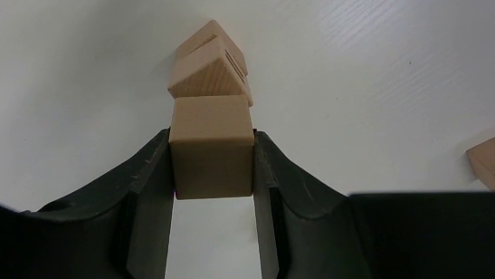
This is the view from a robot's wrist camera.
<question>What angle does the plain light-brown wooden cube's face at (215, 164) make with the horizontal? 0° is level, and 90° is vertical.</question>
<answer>3°.</answer>
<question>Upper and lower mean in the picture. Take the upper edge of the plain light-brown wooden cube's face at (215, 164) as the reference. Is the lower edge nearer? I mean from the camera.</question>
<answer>No.</answer>
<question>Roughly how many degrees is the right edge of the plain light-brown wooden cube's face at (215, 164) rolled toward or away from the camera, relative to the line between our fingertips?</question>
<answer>1° away.</answer>
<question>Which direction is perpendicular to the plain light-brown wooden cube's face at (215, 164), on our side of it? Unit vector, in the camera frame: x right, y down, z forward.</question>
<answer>[0.07, 0.60, -0.79]</answer>
